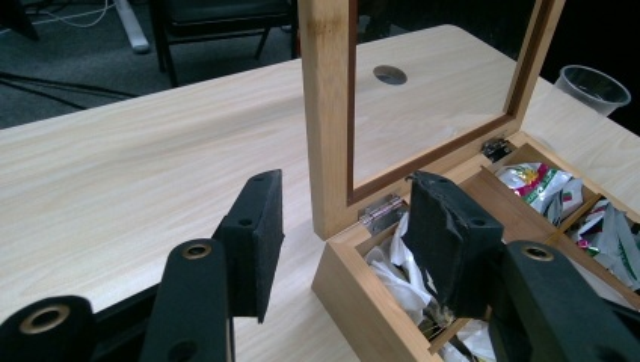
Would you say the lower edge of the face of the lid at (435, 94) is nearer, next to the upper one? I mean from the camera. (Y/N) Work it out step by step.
Normal (right, down, forward): [0.58, 0.42, -0.69]
Result: N
